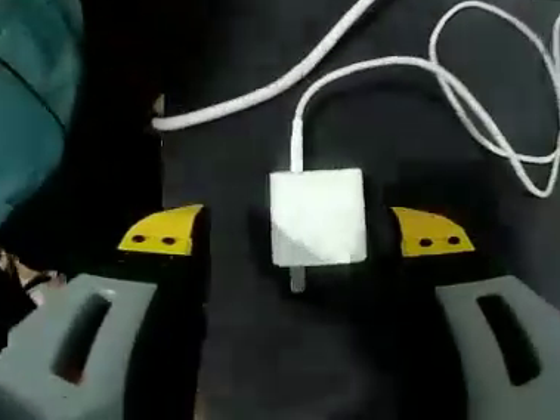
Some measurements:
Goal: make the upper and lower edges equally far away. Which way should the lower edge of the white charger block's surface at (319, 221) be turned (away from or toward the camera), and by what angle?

turn it 6° toward the camera

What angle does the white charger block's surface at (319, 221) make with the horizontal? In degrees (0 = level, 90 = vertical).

2°

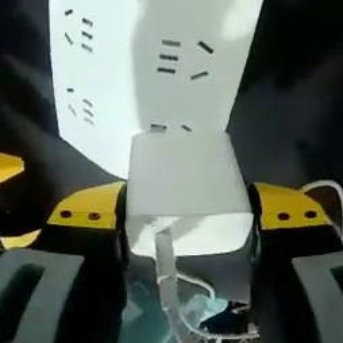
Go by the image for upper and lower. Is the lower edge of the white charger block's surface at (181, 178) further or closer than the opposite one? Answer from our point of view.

closer

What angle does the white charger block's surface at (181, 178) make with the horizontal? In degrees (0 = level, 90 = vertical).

90°

